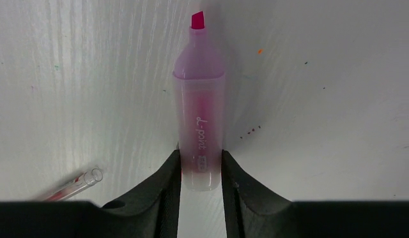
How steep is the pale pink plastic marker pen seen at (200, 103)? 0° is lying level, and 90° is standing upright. 7 deg
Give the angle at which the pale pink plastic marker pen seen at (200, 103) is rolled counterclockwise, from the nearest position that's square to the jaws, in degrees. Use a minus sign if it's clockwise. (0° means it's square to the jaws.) 2
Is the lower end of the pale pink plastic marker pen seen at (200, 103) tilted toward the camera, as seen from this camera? no
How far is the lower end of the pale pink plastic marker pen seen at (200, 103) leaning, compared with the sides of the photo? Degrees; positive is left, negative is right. -3
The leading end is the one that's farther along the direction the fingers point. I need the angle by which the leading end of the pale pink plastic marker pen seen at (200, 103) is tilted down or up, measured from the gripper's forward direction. 72 deg up
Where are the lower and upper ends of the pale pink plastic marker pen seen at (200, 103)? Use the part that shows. (204, 190) and (196, 11)
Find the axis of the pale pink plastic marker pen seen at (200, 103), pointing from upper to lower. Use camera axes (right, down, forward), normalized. x=0.03, y=0.86, z=0.51
